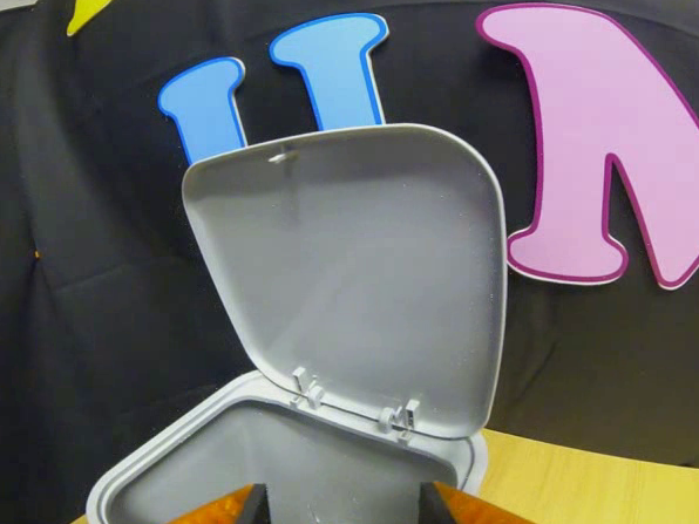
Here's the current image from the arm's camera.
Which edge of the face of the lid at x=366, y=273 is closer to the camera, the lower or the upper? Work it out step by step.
Normal (right, down, forward): (-0.48, 0.45, -0.75)
Result: upper

